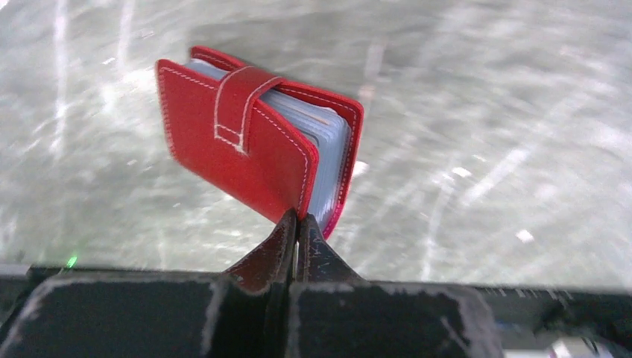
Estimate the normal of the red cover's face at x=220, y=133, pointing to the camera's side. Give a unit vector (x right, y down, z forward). (-0.53, 0.49, -0.70)
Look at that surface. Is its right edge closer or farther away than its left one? Closer
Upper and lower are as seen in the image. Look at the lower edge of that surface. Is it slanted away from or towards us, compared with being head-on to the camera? Away
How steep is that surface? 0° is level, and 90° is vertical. 35°
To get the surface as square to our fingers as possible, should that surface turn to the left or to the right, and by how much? Turn it 32° right
